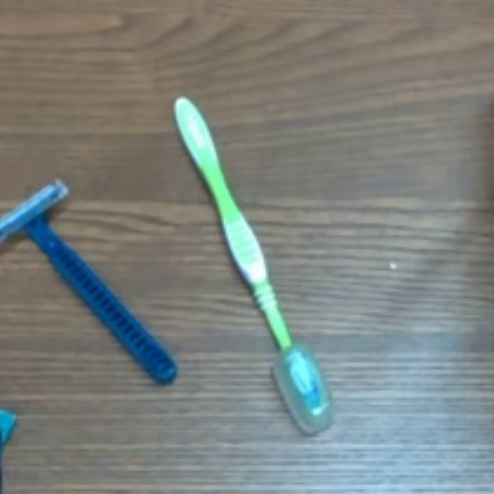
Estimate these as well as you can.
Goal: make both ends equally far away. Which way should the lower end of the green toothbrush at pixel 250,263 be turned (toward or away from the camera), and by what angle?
turn it 24° away from the camera

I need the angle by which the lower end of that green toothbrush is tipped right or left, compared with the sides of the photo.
23° right

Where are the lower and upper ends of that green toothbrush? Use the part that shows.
322,429 and 180,98

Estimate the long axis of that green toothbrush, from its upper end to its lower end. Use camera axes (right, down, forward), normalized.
(0.36, 0.84, -0.41)

